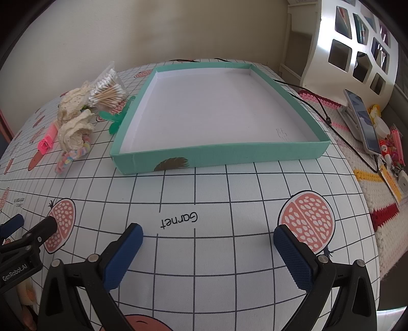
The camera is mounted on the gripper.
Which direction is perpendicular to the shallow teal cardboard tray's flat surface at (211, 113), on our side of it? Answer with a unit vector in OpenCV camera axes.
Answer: (-0.01, -0.62, -0.78)
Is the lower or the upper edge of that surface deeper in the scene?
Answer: the upper edge
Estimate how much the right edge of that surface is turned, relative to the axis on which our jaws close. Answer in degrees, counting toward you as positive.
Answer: 0
